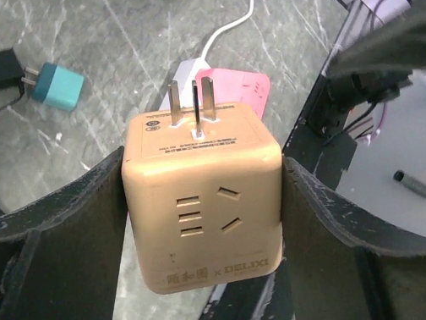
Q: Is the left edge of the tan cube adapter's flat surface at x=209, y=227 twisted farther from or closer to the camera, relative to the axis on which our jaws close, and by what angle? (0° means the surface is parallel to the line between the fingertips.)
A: closer by 10 deg
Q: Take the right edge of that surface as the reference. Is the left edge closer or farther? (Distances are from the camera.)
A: closer
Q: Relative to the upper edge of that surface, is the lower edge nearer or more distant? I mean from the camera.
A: more distant
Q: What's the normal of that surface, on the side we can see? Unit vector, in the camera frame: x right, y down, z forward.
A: (0.14, 0.47, -0.87)
